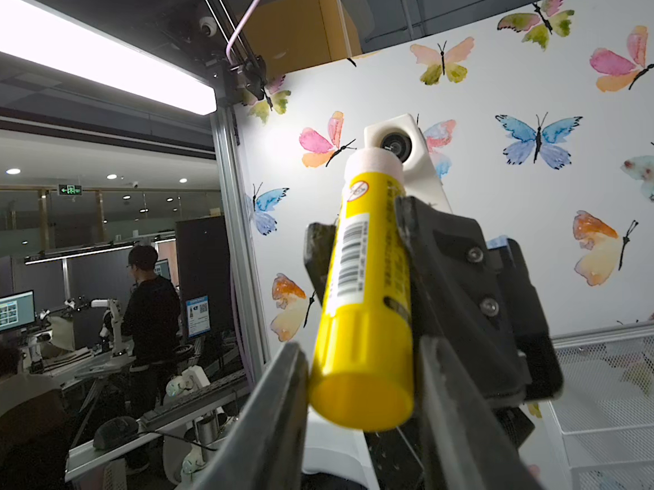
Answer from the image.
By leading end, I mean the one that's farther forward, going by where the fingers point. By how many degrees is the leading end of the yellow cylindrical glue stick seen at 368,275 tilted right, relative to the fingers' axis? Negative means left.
3
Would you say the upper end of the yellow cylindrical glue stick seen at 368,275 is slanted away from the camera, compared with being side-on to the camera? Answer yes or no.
Yes
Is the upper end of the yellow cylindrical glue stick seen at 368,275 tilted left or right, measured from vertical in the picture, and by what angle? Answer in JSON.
{"direction": "right", "degrees": 2}
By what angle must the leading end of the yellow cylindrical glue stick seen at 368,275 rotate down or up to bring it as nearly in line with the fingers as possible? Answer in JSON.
{"turn": "down", "degrees": 5}
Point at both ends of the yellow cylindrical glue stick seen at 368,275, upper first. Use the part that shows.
372,147 and 362,430
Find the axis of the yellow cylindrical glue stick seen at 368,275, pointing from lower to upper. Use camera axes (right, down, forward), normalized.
[0.12, -0.70, 0.71]
